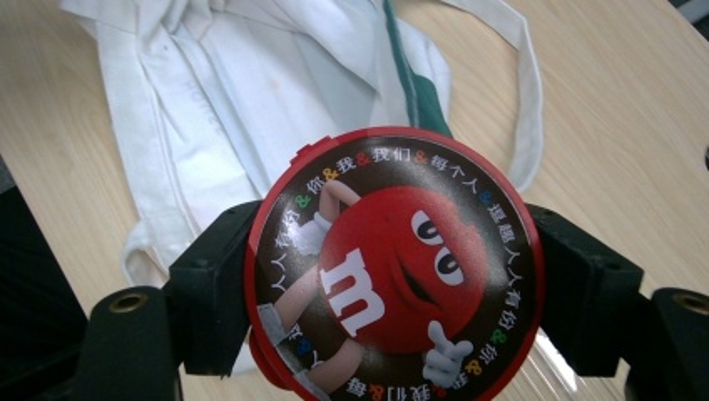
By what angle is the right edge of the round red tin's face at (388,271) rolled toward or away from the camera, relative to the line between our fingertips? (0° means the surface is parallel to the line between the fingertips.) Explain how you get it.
Normal (right, down, forward): [0.01, -0.08, -1.00]
Line between the fingertips: [1.00, 0.01, 0.01]
Result: 0°
